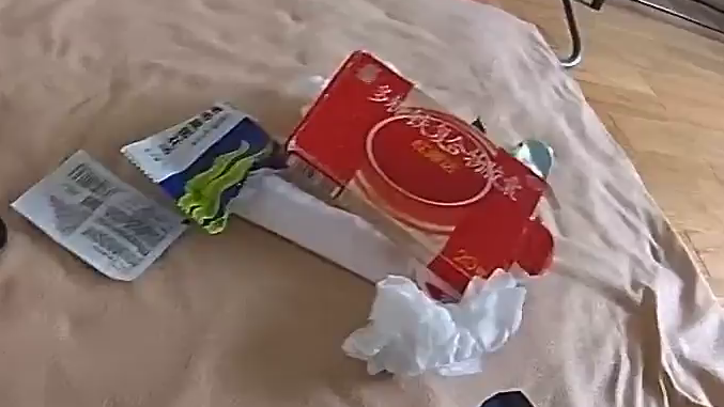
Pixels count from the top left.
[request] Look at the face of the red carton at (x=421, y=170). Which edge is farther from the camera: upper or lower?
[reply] Upper.
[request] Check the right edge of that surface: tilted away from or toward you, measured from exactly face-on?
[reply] Away.
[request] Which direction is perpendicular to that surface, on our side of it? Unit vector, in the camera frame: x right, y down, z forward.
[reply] (0.26, -0.29, -0.92)
